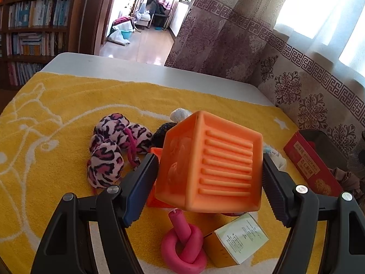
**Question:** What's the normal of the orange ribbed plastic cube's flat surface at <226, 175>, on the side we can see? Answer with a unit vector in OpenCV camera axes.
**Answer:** [0.34, -0.17, -0.92]

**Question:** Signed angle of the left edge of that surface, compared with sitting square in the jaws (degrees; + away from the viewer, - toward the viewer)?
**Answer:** -27

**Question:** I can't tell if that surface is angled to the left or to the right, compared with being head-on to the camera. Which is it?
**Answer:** right

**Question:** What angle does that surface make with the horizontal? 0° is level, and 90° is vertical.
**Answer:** 35°

